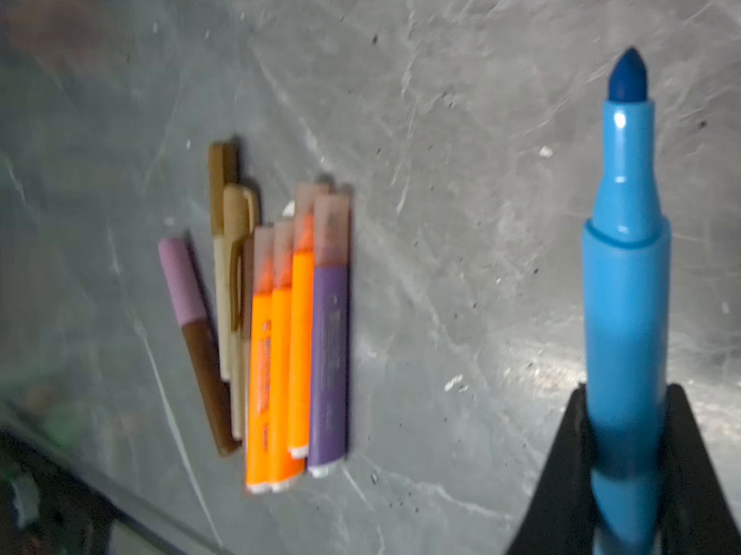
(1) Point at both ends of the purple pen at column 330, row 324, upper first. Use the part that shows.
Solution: column 332, row 194 and column 328, row 475
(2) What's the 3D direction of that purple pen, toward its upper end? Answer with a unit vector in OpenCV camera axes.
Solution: x=-0.05, y=-1.00, z=-0.06
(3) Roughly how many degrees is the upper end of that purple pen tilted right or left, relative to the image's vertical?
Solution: 1° right.
